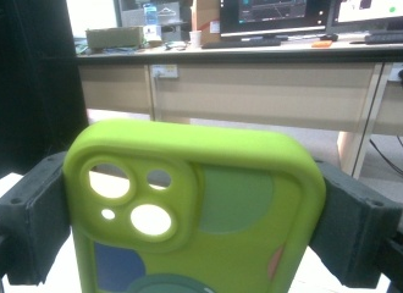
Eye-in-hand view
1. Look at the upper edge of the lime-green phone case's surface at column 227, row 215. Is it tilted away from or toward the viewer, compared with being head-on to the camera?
toward the viewer
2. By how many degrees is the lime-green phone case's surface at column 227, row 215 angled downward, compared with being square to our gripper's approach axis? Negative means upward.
2
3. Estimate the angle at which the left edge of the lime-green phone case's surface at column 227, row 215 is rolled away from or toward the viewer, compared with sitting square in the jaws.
7 degrees away from the viewer
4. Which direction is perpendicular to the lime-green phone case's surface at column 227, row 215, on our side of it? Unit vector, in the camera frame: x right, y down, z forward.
[0.05, 0.34, -0.94]
